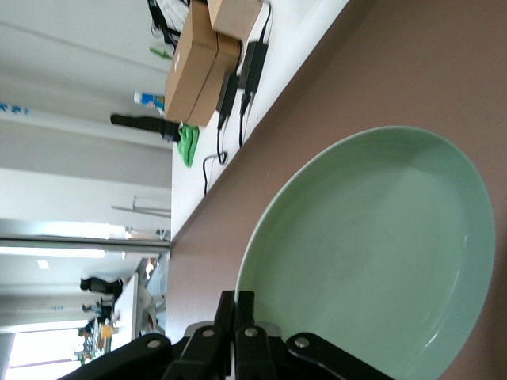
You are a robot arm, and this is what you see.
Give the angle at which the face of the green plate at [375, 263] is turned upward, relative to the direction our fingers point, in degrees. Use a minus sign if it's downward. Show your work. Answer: Normal (right, down, forward): (0.05, 0.16, -0.99)
Fingers: (0.01, -0.08, 1.00)
Result: -5
